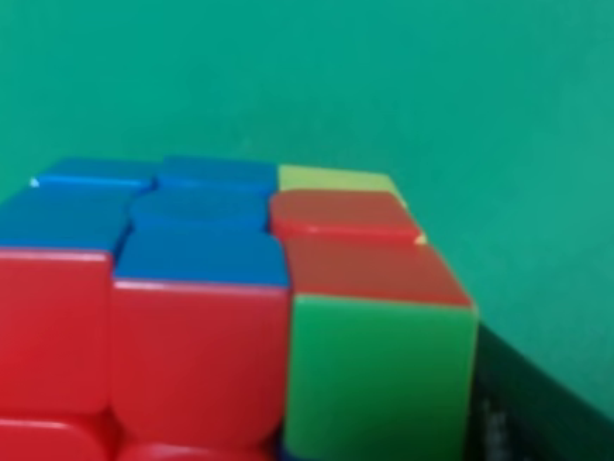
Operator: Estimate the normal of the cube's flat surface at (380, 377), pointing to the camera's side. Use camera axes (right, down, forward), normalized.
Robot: (0.08, 0.31, -0.95)
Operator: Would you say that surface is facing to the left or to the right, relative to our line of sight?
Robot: to the right
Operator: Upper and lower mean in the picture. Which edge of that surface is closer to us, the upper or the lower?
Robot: the upper edge
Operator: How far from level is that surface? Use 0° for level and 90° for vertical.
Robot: 1 deg
